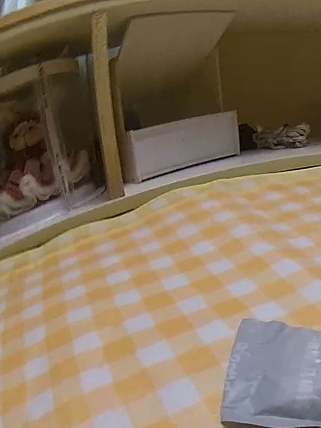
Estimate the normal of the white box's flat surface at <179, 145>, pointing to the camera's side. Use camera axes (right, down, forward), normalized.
(0.35, 0.08, -0.93)
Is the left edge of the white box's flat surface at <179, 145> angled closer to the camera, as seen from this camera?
yes
